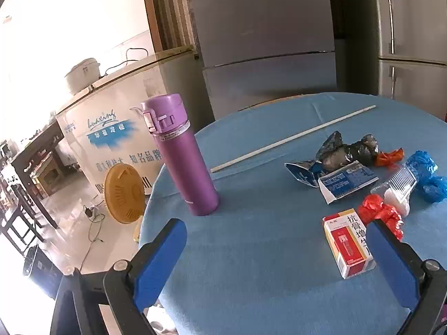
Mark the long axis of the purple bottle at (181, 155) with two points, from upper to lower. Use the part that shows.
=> (157, 94) and (210, 213)
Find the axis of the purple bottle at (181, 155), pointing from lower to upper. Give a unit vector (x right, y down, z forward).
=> (-0.26, -0.74, -0.62)
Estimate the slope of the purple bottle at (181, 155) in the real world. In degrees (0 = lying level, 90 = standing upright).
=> 86 degrees
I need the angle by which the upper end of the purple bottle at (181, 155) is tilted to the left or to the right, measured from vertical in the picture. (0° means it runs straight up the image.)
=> 24 degrees to the left
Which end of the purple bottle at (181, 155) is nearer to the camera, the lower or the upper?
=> the upper end
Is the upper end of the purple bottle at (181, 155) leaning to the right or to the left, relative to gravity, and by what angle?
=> 1 degree to the left
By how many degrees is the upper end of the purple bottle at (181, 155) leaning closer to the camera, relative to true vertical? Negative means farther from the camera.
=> 4
